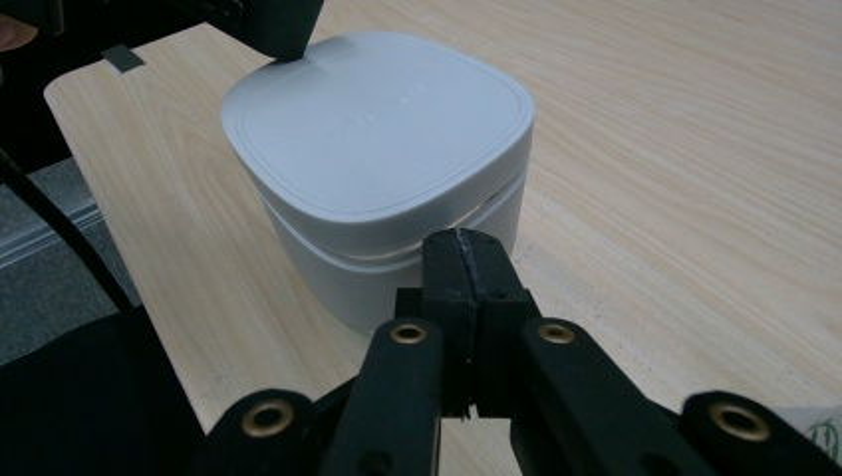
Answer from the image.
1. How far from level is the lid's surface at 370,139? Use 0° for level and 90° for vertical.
1 deg
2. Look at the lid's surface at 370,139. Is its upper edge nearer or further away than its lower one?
Further away
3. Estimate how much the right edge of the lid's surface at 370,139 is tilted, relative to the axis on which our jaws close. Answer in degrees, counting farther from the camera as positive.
-3
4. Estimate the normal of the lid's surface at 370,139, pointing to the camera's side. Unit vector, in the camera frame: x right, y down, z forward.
[-0.04, -0.58, -0.81]
